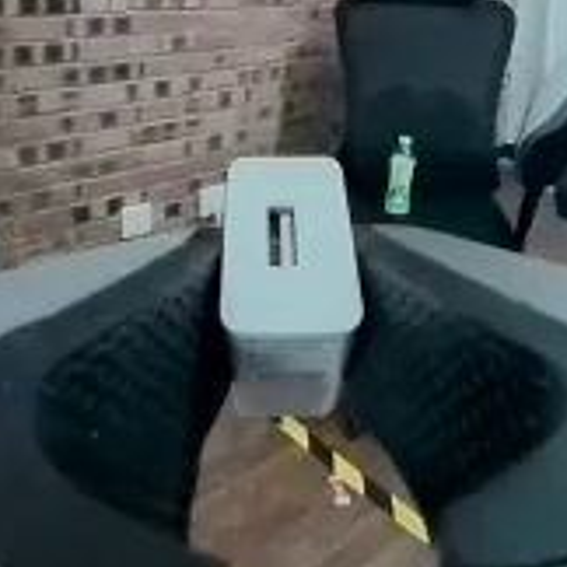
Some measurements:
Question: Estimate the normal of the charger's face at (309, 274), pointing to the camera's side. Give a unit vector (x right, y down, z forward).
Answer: x=-0.01, y=-0.52, z=-0.85

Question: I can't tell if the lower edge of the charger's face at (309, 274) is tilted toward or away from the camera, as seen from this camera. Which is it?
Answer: Toward the camera

